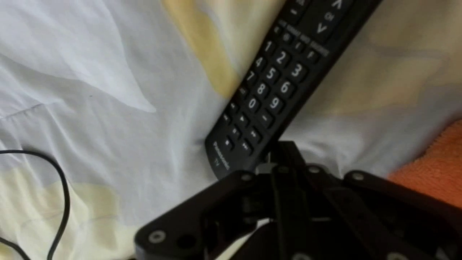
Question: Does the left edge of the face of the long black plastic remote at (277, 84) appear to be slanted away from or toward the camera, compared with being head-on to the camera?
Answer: Away.

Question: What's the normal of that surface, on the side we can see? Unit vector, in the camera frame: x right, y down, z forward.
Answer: [-0.74, -0.06, -0.67]

